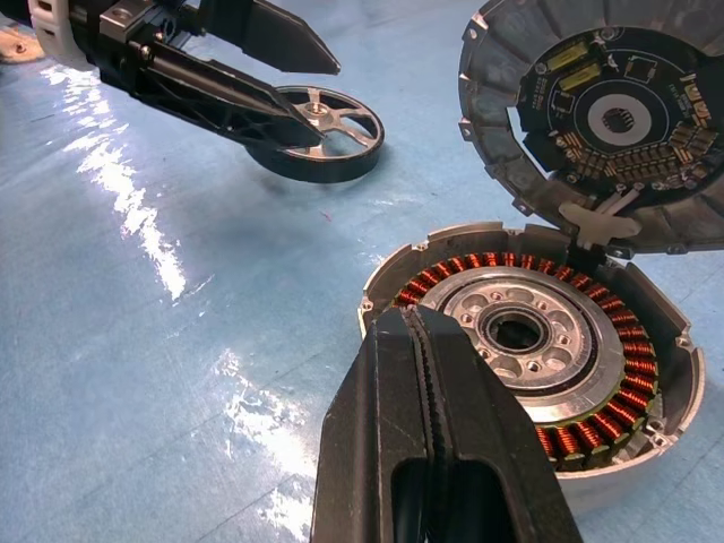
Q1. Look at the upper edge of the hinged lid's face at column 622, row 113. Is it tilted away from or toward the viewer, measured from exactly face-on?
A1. Toward

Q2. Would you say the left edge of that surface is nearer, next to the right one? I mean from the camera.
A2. Nope

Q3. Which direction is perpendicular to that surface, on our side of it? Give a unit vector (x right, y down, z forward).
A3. (-0.64, 0.69, -0.34)

